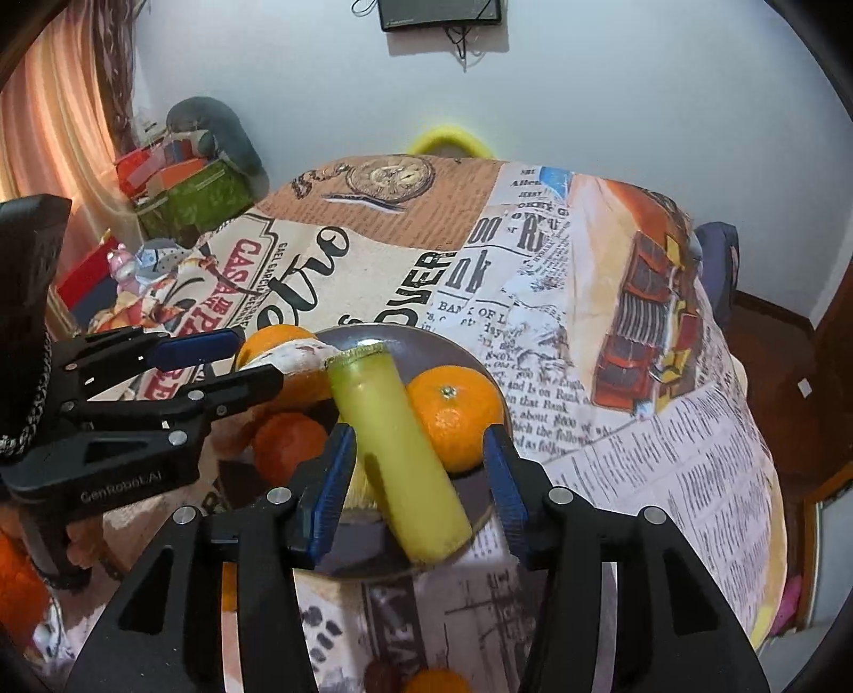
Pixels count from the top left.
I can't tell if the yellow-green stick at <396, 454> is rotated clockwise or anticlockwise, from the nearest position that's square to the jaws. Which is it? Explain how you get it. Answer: Ends: upper <351, 346>; lower <447, 559>
Axis, lower to upper (right, down, forward): [-0.42, -0.87, 0.26]
Fingers: [-0.03, -0.24, 0.97]
Result: anticlockwise
